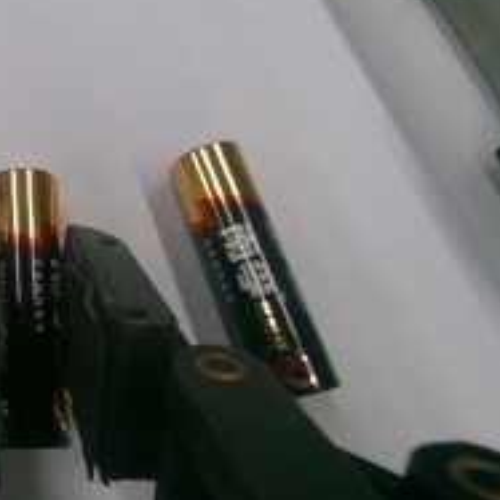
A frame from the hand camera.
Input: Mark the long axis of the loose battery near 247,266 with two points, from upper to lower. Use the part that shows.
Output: 194,148 and 304,395
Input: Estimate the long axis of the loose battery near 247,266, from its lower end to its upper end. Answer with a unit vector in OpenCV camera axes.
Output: x=-0.37, y=-0.90, z=0.22
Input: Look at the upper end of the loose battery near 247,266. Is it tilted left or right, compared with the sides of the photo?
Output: Left.
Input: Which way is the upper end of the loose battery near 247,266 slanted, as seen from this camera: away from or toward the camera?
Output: Away.
